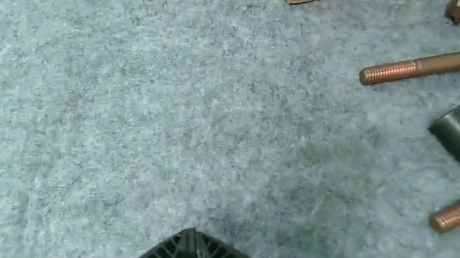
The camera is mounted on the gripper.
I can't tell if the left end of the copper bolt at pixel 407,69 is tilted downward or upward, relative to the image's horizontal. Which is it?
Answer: Downward
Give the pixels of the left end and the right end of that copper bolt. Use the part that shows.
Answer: 359,78 and 459,60
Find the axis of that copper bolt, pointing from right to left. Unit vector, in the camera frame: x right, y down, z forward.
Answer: x=-0.98, y=0.18, z=-0.05
